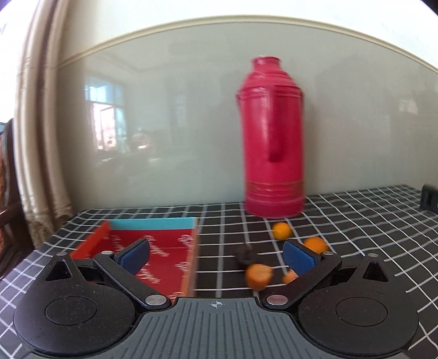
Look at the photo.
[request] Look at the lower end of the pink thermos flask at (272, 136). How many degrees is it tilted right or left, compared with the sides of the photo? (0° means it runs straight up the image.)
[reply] right by 3°
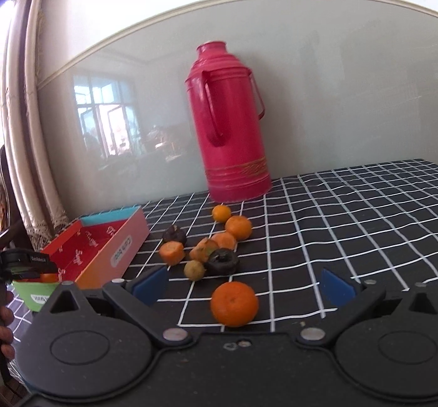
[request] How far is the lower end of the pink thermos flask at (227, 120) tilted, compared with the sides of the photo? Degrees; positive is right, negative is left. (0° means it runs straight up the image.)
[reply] 11
